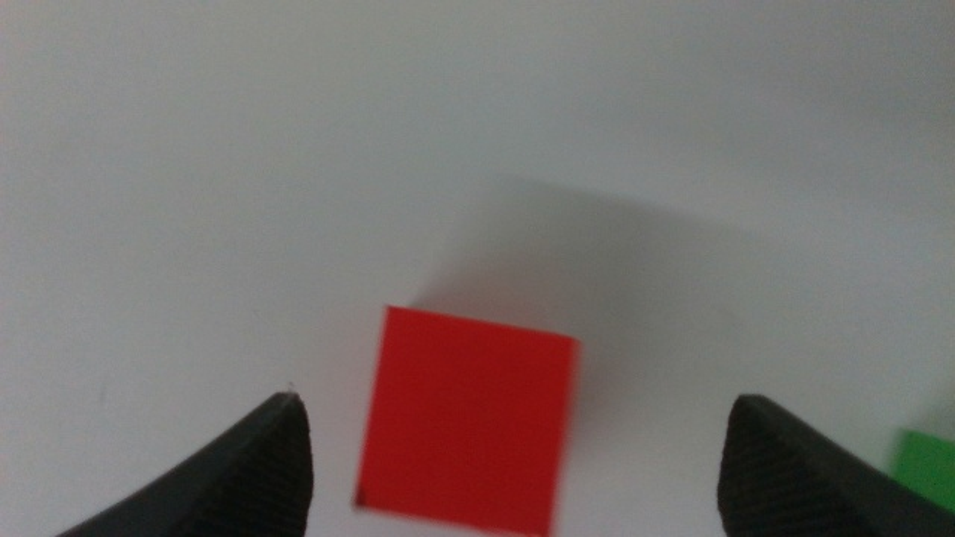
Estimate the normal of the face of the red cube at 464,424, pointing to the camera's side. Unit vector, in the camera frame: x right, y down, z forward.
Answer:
(0.03, -0.17, -0.99)
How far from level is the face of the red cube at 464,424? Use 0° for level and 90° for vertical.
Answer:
4°
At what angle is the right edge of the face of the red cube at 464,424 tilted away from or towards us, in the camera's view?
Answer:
away by 1°
